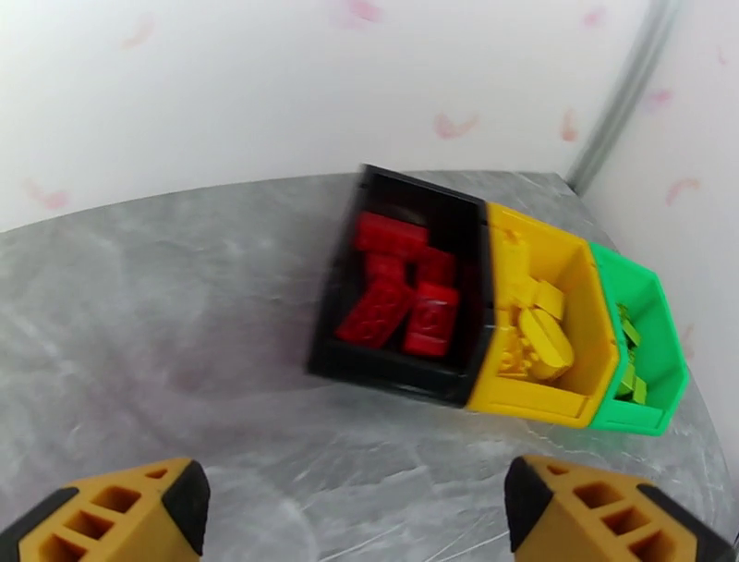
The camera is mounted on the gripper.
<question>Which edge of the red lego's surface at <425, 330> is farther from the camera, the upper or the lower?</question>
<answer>upper</answer>
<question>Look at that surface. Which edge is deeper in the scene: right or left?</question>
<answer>right</answer>
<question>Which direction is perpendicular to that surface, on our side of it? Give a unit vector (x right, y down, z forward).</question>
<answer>[0.19, -0.31, -0.93]</answer>
